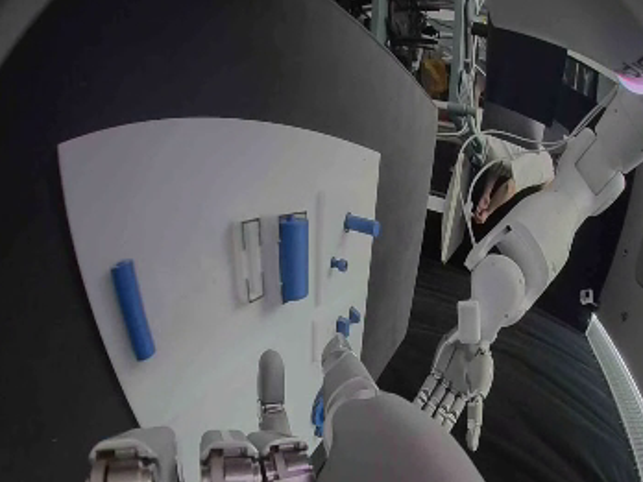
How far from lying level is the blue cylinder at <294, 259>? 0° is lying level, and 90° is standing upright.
2 deg.
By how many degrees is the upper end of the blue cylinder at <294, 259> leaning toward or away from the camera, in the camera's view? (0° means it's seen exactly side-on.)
18 deg toward the camera.
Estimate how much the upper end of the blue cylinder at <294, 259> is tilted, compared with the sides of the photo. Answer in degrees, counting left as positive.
2
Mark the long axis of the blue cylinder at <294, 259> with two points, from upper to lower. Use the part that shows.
<293, 216> and <295, 301>
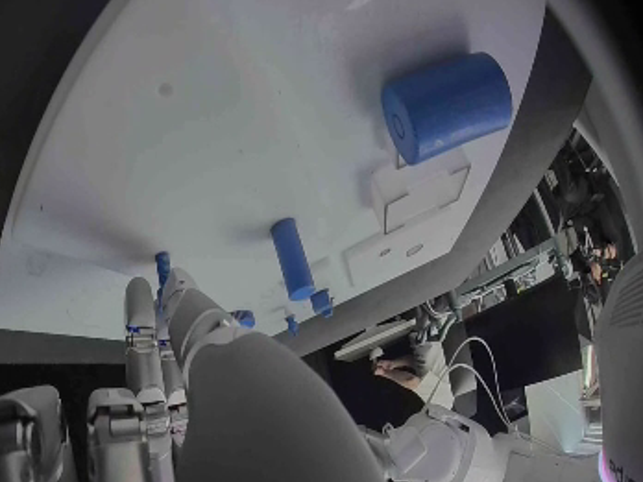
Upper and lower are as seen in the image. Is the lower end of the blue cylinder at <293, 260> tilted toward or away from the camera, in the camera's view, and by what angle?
27 deg toward the camera.
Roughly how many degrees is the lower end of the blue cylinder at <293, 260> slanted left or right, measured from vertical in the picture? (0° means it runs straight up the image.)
16 deg right.
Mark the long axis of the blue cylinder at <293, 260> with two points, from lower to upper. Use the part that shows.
<303, 300> and <281, 220>
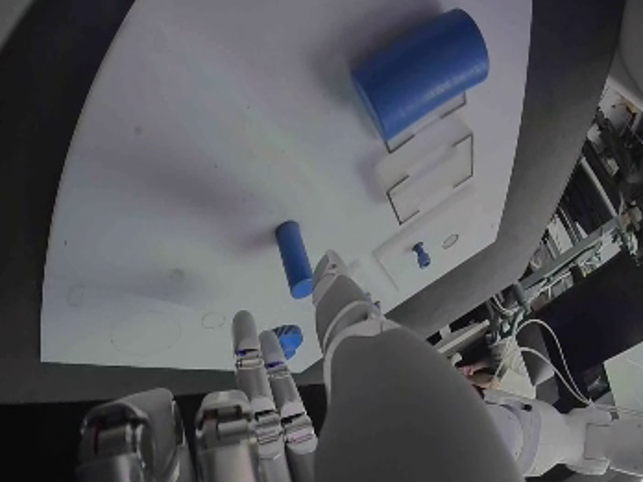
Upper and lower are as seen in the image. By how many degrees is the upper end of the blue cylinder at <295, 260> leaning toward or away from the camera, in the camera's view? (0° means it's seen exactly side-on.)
36 deg away from the camera.
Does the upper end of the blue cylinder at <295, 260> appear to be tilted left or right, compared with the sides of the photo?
Left.
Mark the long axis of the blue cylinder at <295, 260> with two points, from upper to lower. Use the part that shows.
<285, 221> and <304, 298>
